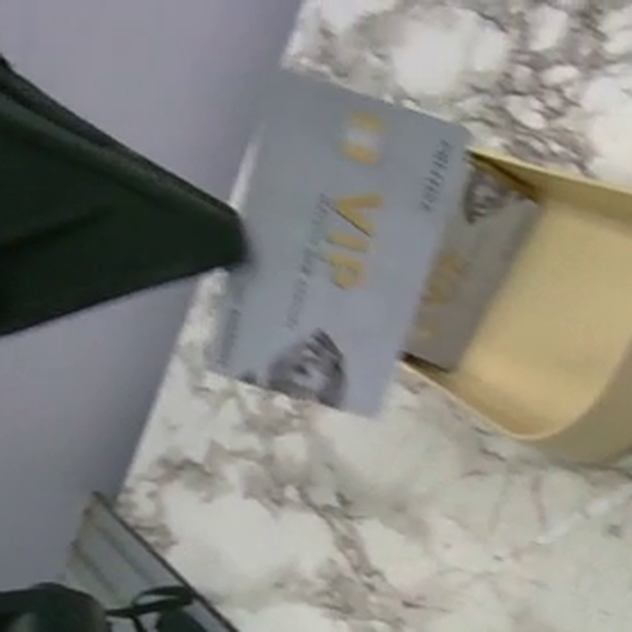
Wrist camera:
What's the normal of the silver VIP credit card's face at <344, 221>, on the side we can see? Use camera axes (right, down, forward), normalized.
(-0.01, 0.21, -0.98)
